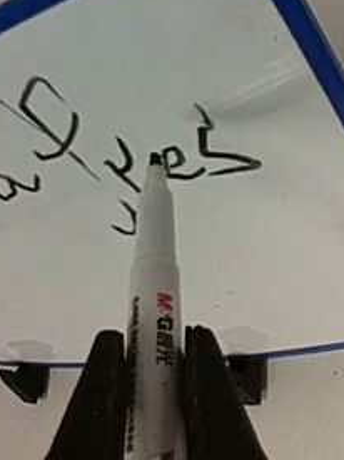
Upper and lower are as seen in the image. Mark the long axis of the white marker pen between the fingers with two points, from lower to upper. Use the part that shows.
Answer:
(150,459) and (159,154)
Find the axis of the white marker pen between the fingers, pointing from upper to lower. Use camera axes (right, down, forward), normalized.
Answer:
(0.01, 0.61, -0.79)
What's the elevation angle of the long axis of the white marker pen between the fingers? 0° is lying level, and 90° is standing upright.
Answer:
26 degrees
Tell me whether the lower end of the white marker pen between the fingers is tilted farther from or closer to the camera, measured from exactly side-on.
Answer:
Closer to the camera
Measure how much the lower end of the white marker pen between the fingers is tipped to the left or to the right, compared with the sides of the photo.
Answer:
2 degrees to the left
